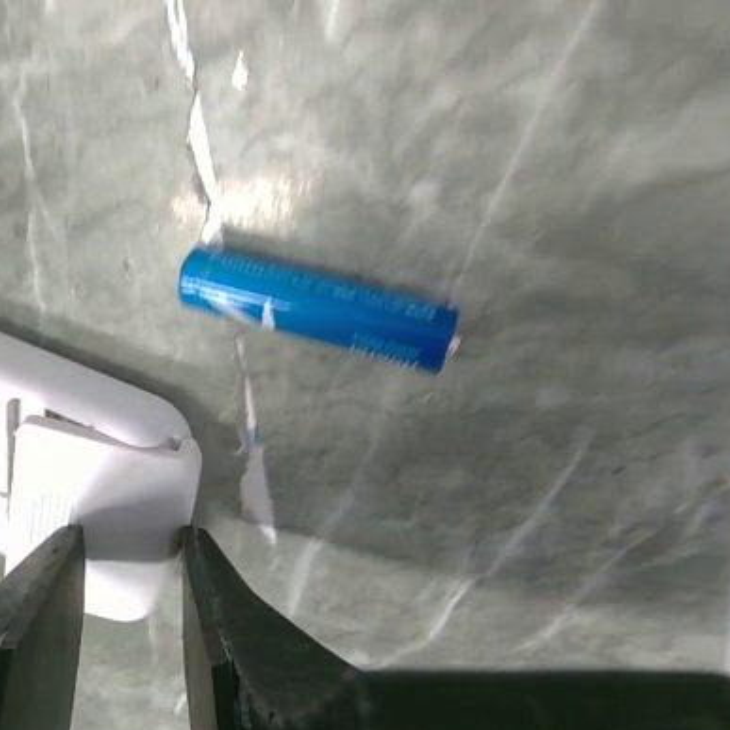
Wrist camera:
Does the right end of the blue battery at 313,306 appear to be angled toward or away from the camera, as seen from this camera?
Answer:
toward the camera
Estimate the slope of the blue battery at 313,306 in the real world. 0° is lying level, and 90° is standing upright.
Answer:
0 degrees
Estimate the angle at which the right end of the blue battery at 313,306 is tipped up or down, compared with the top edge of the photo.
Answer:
down by 15 degrees
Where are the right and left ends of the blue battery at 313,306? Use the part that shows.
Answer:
452,344 and 180,271
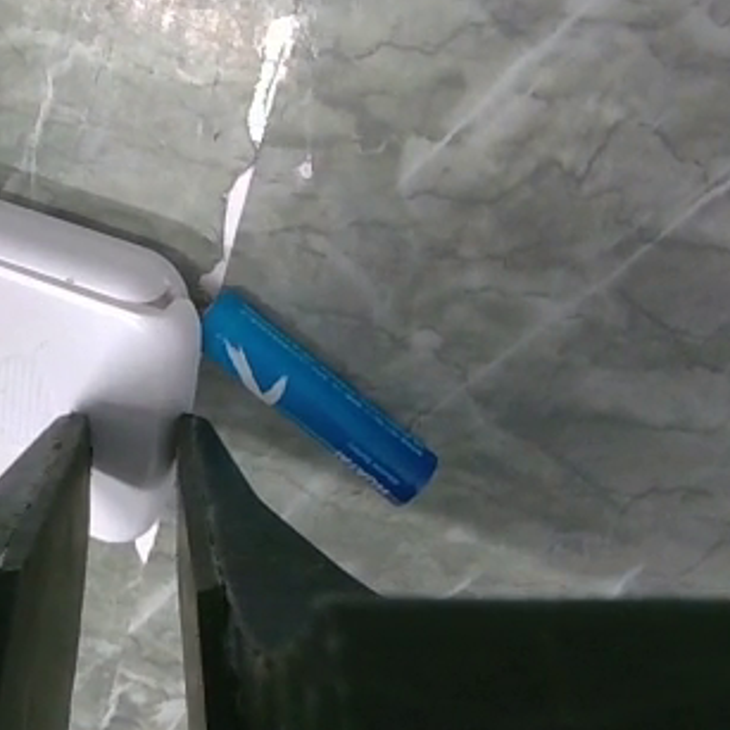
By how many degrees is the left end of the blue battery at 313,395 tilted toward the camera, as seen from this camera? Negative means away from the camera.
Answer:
7
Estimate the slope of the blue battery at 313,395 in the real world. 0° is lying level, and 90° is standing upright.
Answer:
4 degrees
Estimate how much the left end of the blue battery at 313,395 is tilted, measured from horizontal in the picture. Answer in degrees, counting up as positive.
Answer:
39
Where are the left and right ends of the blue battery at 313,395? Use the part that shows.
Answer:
207,309 and 424,485
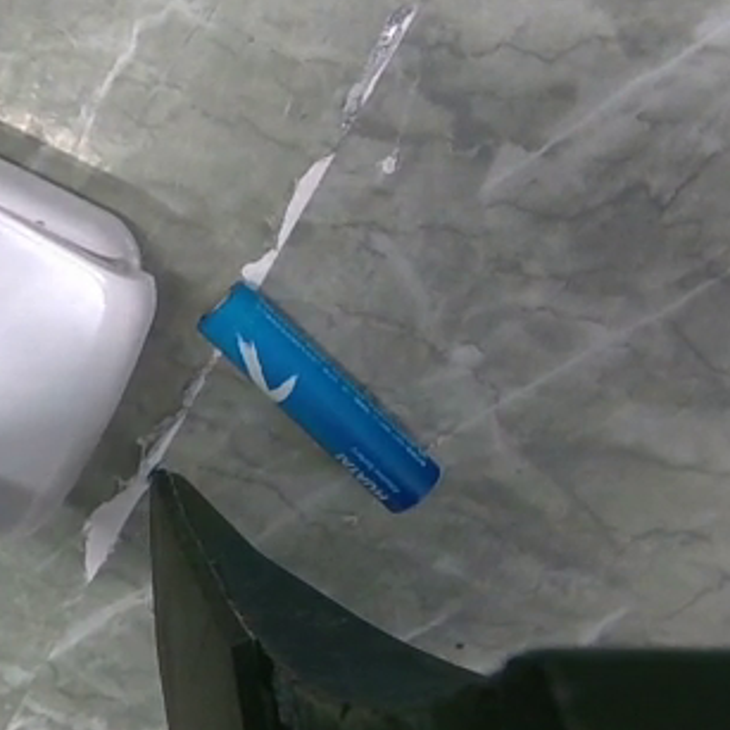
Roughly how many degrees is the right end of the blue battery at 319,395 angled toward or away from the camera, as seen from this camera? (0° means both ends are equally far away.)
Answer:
away from the camera by 16 degrees
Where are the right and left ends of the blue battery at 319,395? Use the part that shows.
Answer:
424,496 and 220,300
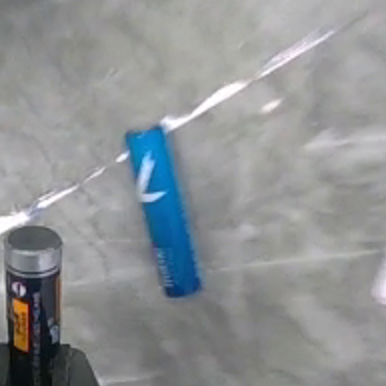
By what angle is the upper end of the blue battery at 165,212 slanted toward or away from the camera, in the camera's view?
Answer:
toward the camera by 16 degrees
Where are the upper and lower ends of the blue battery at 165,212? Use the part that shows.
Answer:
145,128 and 184,296
